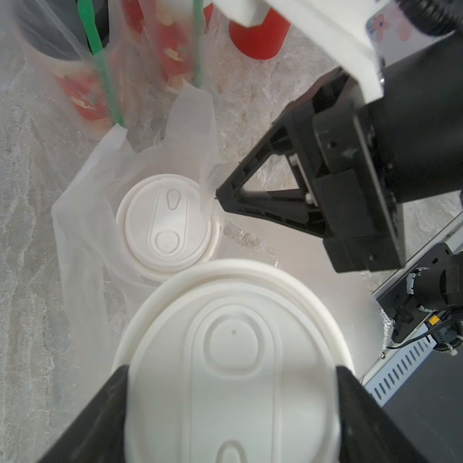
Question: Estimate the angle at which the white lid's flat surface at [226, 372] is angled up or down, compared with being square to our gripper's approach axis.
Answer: 42 deg up

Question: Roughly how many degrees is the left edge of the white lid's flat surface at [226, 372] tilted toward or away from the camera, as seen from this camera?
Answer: 0 deg

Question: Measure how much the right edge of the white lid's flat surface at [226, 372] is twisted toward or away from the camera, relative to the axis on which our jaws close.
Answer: 3 deg away

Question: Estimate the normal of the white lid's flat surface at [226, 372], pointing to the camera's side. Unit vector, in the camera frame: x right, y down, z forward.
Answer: (0.01, -0.23, -0.97)

